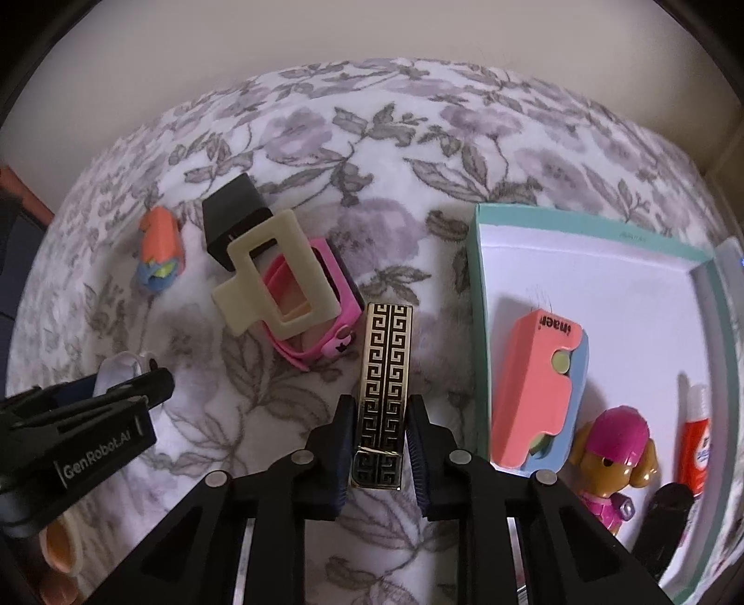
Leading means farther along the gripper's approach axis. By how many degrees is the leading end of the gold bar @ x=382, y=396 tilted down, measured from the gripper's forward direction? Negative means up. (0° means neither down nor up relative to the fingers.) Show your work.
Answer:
Ends: upper x=390, y=303; lower x=374, y=488
Axis, lower to upper (right, down, forward): (0.10, -0.90, 0.42)
Fingers: (0.02, -0.17, 0.99)
Result: -55
